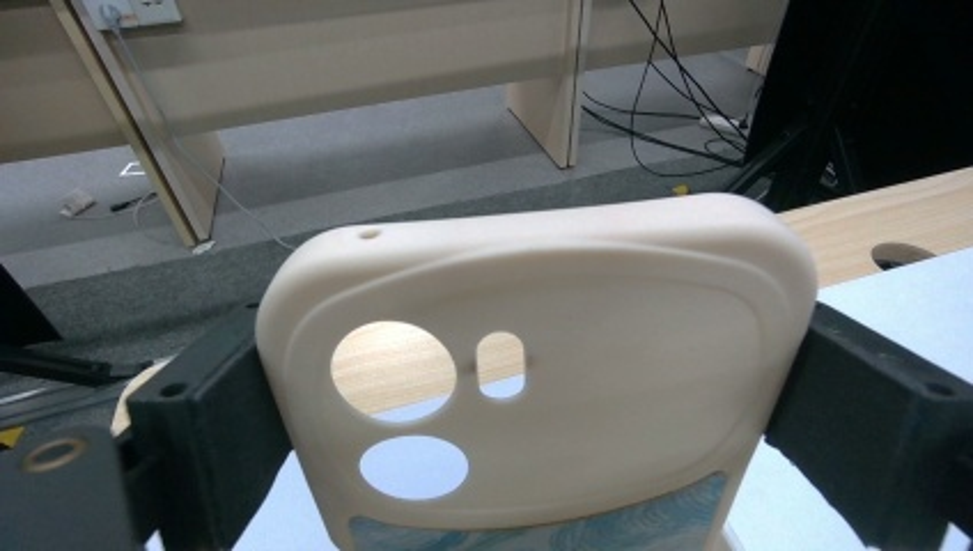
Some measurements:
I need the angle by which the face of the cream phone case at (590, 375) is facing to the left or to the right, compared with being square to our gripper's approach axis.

4° right

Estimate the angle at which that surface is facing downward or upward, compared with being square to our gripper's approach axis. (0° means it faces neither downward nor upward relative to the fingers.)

8° down

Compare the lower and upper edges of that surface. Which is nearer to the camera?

Upper

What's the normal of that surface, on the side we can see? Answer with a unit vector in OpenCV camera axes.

[0.06, 0.43, -0.90]

